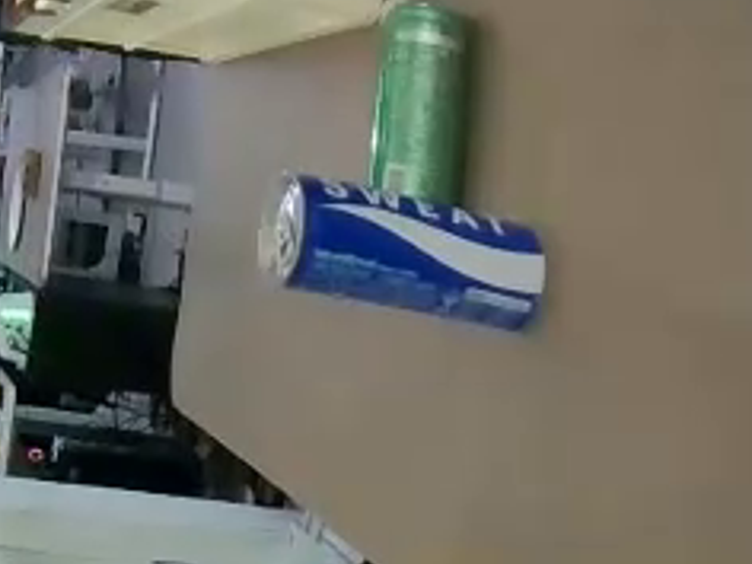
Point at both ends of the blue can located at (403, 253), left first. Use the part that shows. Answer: (261, 223) and (543, 287)
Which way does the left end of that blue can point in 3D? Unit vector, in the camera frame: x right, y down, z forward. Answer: [-0.91, -0.17, -0.39]
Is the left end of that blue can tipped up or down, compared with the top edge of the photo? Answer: Up
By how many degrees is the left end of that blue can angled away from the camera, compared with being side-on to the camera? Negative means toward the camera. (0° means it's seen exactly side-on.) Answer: -24
